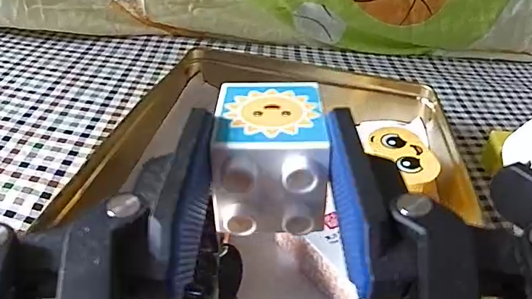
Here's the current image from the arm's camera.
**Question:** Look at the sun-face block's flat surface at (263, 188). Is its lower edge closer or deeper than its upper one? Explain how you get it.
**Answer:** Normal (right, down, forward): [-0.04, 0.52, -0.85]
Result: Deeper.

